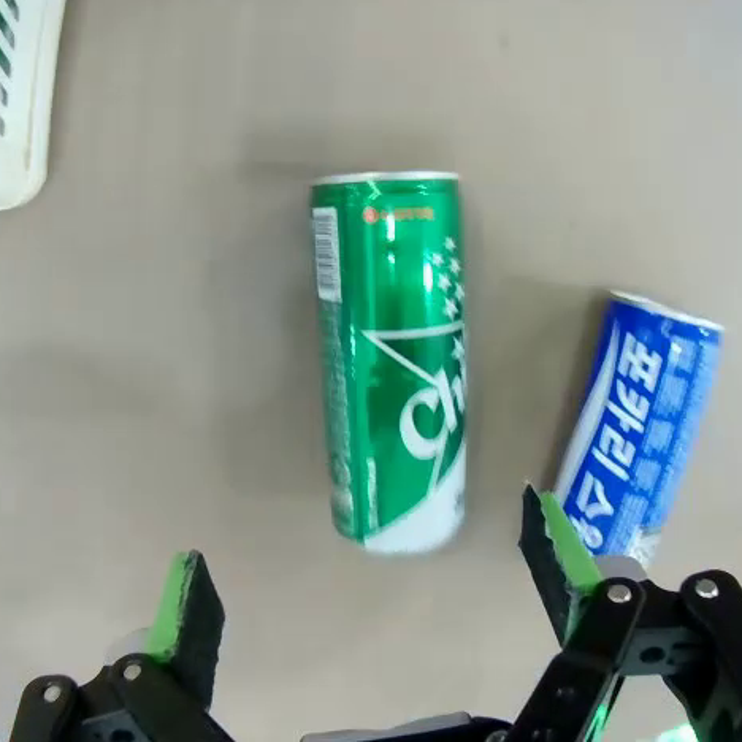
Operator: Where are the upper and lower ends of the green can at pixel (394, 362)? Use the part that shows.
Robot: (382, 172) and (401, 552)
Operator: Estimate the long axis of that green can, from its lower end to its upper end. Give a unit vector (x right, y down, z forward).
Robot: x=-0.06, y=-0.96, z=-0.26
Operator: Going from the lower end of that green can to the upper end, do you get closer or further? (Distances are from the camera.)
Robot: closer
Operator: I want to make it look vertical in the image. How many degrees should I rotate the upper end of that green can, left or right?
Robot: turn it 3° right
